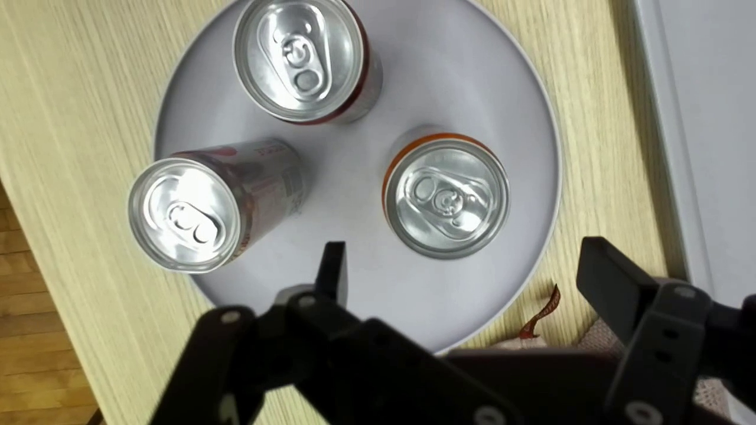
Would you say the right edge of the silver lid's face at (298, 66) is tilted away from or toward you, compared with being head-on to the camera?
Toward me

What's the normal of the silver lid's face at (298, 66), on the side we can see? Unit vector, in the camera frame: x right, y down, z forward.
x=-0.09, y=0.23, z=-0.97

